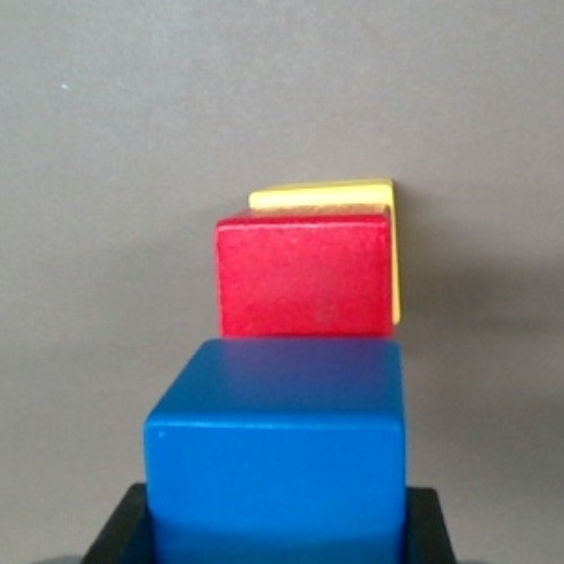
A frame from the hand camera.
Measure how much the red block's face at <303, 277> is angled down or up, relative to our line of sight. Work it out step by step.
Normal (right, down, forward): (-0.22, 0.14, -0.96)
Result: 8° down
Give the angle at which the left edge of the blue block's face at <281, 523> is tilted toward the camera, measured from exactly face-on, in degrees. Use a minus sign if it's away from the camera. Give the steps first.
Normal (right, down, forward): (-0.13, 0.20, -0.97)
Result: -8
